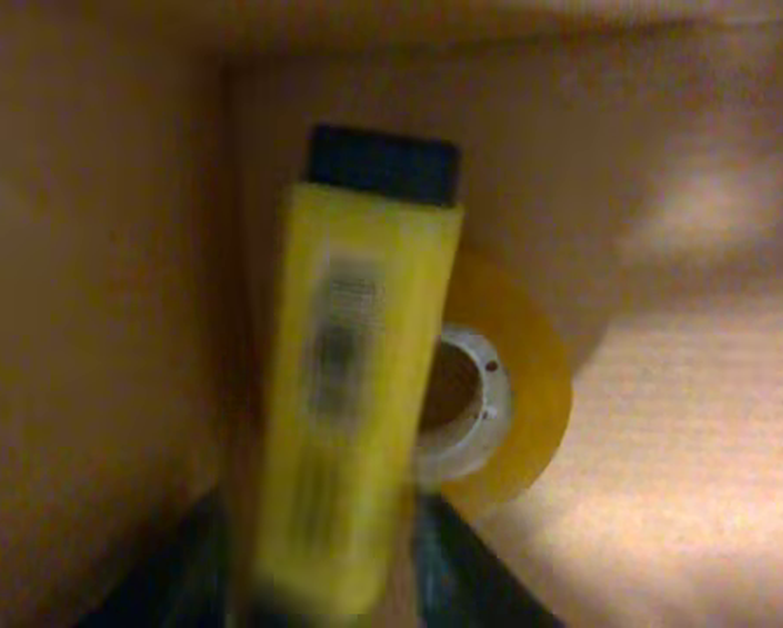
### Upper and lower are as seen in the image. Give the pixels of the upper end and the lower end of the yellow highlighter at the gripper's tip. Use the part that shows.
382,133 and 316,620

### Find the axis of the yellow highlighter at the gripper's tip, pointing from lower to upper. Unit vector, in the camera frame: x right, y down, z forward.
x=0.14, y=-0.97, z=-0.21

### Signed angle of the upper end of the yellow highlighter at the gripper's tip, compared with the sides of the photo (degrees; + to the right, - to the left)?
8

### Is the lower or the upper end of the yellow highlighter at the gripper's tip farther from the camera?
lower

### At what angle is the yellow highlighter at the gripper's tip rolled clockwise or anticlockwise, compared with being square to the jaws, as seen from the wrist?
7° clockwise

